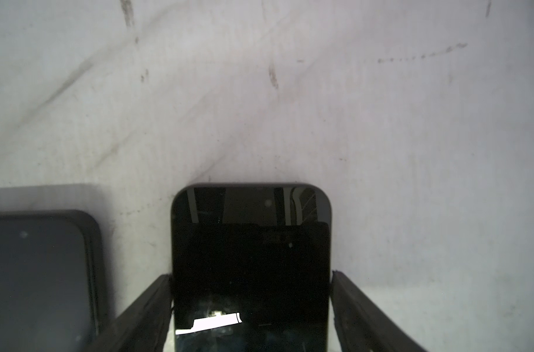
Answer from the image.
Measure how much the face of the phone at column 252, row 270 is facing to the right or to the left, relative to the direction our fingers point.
0 deg.
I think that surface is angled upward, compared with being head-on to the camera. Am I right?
No.
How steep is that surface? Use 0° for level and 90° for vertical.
1 deg.
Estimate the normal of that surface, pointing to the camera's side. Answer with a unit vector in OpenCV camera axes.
x=0.10, y=0.11, z=-0.99
